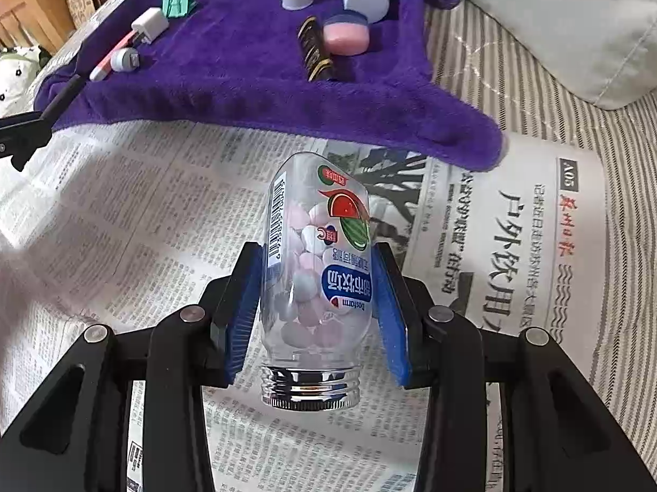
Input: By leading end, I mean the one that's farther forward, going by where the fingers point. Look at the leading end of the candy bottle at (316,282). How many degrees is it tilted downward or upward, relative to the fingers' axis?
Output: 53 deg up.
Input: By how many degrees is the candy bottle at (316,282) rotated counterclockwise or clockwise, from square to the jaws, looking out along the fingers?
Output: 2 deg CW.
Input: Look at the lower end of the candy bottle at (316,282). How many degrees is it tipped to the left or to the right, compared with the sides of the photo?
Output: 2 deg left.
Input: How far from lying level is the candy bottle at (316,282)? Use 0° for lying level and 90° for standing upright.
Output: 10 deg.
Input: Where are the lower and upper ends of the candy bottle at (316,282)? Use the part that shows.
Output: (313,411) and (320,152)
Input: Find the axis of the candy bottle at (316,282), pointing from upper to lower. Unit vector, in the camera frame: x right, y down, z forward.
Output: (-0.02, 0.99, -0.16)
